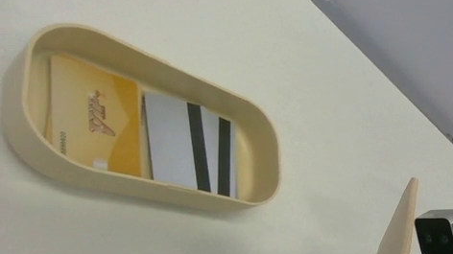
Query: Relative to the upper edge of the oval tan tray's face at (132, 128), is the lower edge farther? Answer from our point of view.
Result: no
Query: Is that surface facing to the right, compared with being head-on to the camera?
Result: yes
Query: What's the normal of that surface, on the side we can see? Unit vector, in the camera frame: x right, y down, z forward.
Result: (0.59, -0.34, -0.74)
